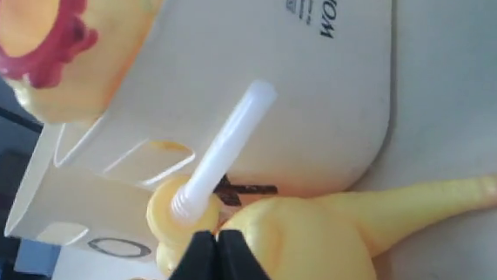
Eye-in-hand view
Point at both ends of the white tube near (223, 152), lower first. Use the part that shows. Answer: (178, 222) and (268, 82)
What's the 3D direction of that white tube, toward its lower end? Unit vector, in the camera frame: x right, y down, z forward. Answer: [-0.43, 0.63, 0.65]
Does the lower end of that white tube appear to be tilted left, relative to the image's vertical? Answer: Yes.
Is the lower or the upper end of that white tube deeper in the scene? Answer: The lower end.
